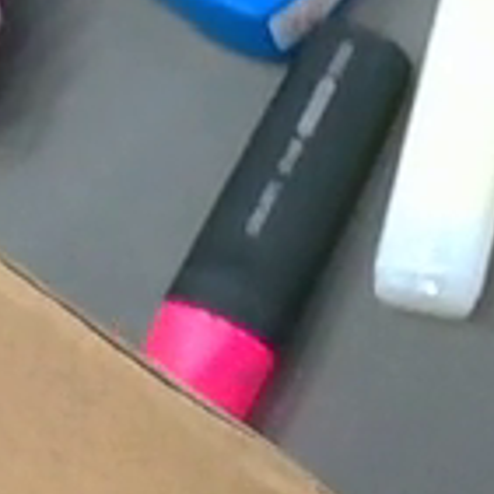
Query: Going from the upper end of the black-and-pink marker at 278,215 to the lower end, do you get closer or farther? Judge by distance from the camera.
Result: closer
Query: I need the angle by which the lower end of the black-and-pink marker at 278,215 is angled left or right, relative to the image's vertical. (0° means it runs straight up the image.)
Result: 27 deg left
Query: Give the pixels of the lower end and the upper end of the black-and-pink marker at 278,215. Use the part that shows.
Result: 190,390 and 373,29
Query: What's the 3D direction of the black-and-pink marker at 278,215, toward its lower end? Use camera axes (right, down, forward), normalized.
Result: x=-0.46, y=0.82, z=-0.33
